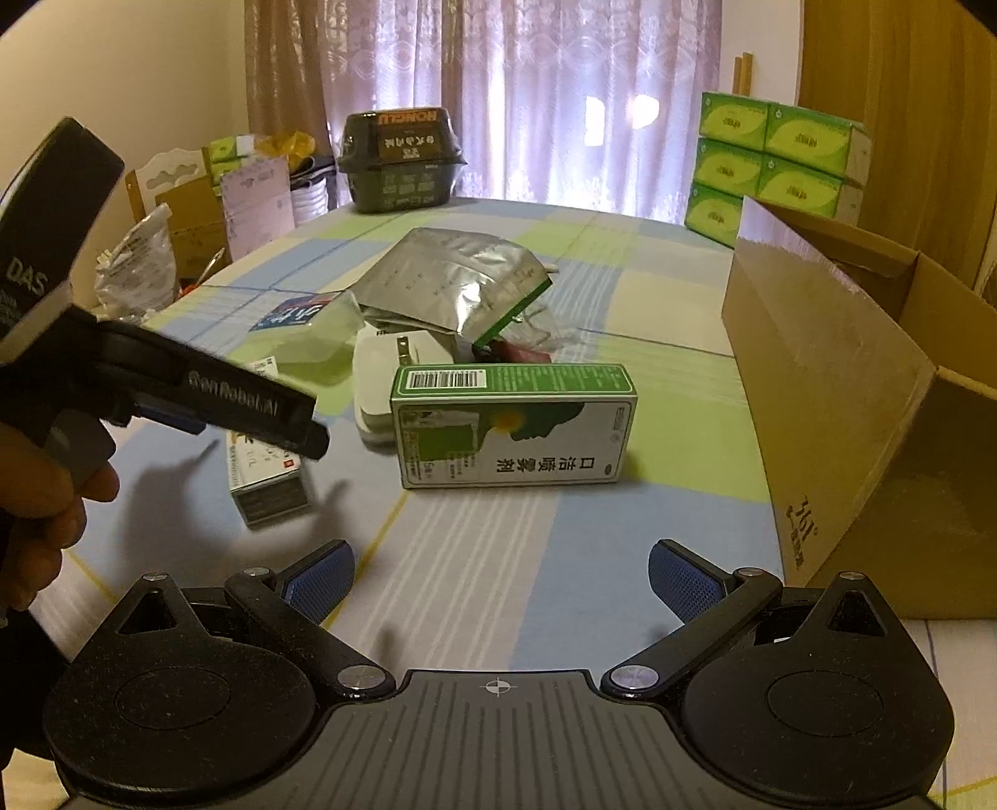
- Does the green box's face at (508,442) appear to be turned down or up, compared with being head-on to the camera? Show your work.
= Normal (right, down, forward): x=0.07, y=0.55, z=-0.83
Result: Down.
